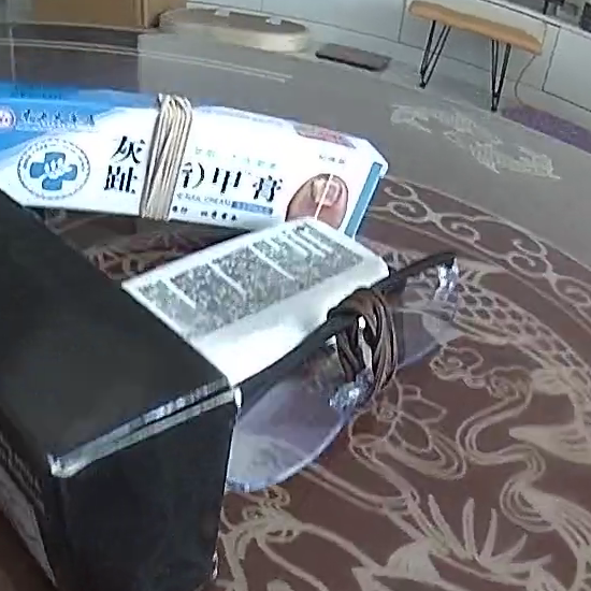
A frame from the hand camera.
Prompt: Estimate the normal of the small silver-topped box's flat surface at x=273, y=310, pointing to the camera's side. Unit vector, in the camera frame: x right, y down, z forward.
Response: [0.15, -0.79, -0.59]

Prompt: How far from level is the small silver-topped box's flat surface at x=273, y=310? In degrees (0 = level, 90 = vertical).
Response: 2°

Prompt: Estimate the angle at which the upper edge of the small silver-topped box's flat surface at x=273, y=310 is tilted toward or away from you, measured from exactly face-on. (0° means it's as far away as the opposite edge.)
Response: 52° away from me

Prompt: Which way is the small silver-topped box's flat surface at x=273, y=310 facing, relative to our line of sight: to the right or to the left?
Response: To the right

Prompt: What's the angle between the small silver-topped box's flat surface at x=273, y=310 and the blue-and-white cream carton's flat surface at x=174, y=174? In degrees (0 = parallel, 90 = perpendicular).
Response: 87°

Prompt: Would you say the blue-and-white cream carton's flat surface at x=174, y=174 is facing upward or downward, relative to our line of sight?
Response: Downward

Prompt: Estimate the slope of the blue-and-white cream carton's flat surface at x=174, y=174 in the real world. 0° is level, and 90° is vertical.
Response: 89°

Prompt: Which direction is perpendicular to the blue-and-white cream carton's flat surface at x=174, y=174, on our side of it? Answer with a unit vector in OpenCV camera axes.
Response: [0.21, 0.57, -0.80]

